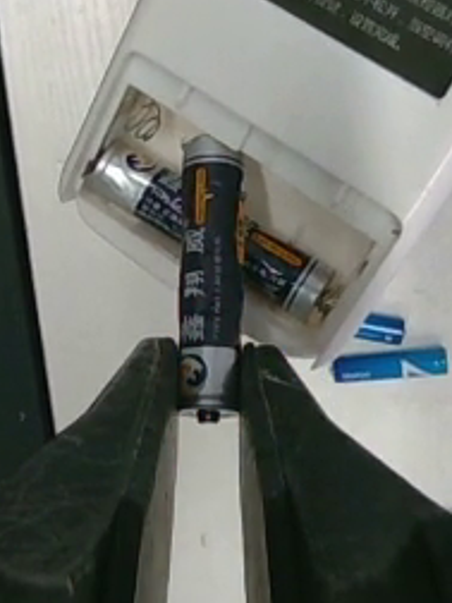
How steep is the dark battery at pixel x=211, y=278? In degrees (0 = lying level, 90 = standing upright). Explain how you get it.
Ends: upper x=216, y=137; lower x=206, y=420
Axis, lower to upper (right, down, forward): [0.04, -1.00, 0.00]
Up: [-0.09, 0.32, -0.94]
Result: 19 degrees
